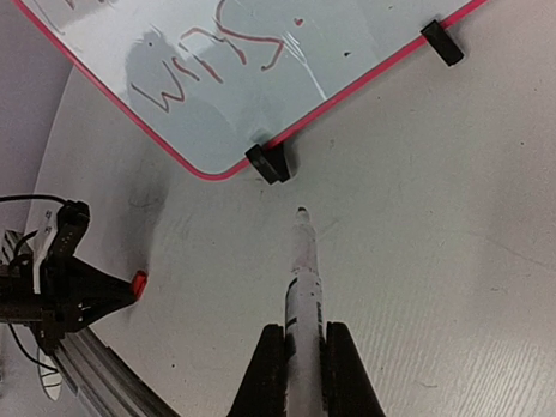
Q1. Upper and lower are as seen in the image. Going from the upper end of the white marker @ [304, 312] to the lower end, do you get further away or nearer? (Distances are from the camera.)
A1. nearer

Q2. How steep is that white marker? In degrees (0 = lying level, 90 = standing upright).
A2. 42°

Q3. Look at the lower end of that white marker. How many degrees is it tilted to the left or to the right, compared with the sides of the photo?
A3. to the left by 1°

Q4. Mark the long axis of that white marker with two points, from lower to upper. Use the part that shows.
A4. [303, 416] and [305, 207]

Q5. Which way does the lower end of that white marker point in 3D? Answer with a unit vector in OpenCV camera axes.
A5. (-0.07, 0.46, -0.89)

